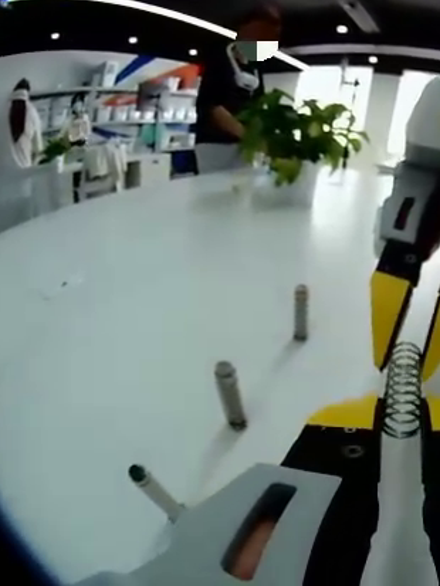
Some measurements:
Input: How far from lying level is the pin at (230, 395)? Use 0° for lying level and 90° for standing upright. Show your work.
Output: Ends: upper (222, 361); lower (239, 430)
Axis, lower to upper (right, down, forward): [-0.06, -0.87, -0.49]
Up: [-0.10, -0.87, -0.48]
Result: 88°
